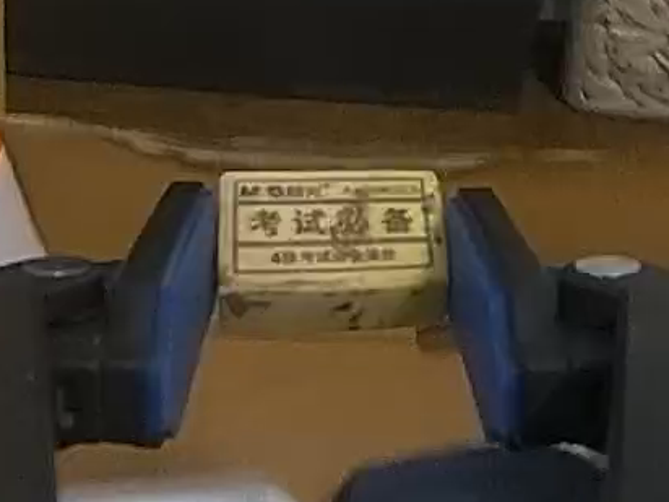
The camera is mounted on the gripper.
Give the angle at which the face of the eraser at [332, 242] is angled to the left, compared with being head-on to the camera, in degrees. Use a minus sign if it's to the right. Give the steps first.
Normal (right, down, forward): (0.01, -0.58, -0.81)
Result: -1

